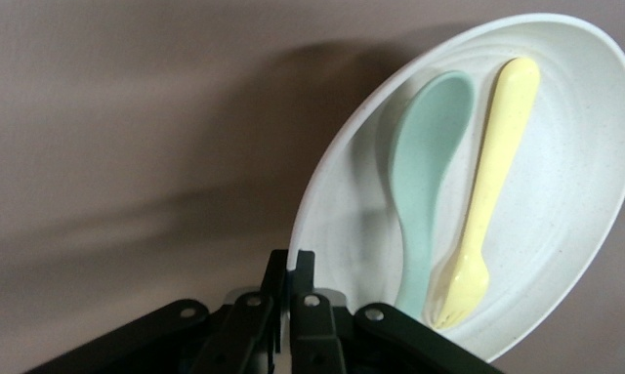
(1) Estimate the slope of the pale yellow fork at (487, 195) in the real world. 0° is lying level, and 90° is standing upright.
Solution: 3°.
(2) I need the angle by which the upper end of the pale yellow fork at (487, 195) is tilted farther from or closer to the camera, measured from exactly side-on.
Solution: Closer by 20°.
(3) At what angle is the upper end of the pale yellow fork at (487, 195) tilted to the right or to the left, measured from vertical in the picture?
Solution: Right by 14°.
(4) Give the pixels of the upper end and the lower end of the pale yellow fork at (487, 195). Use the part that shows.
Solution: (521, 58) and (452, 334)
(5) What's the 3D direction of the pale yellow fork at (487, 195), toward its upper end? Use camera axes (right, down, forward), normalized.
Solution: (0.11, -0.93, -0.36)
